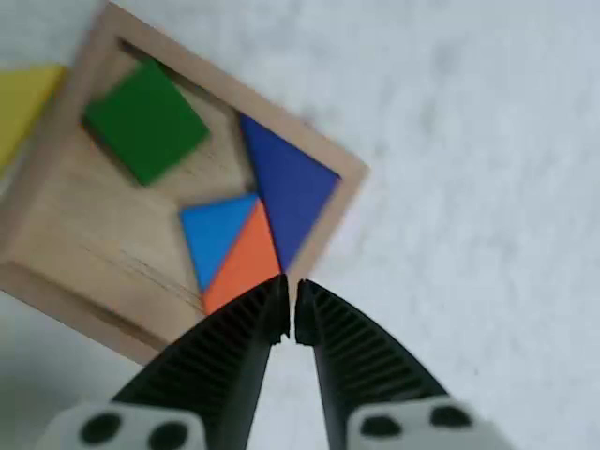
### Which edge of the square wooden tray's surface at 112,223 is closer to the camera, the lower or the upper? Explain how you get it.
Normal (right, down, forward): [0.08, 0.15, -0.99]
Result: upper

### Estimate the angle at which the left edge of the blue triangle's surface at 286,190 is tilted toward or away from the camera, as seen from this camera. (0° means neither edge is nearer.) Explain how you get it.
Normal (right, down, forward): [0.11, 0.12, -0.99]
Result: toward by 4°

